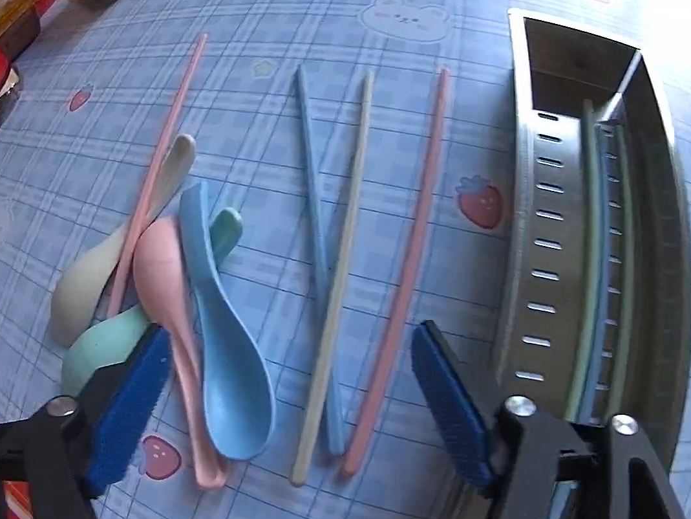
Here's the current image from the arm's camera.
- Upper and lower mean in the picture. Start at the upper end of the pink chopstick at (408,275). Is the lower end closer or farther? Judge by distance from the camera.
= Closer.
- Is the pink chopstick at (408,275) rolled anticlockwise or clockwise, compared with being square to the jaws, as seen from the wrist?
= Clockwise.
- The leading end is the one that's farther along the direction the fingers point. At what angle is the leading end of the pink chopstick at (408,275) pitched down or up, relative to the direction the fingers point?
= 55° up.
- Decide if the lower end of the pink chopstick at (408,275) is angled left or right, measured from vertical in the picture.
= Left.
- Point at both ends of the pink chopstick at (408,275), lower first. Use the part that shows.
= (347,475) and (445,68)
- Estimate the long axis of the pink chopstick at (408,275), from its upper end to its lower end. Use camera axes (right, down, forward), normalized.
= [-0.27, 0.92, -0.29]
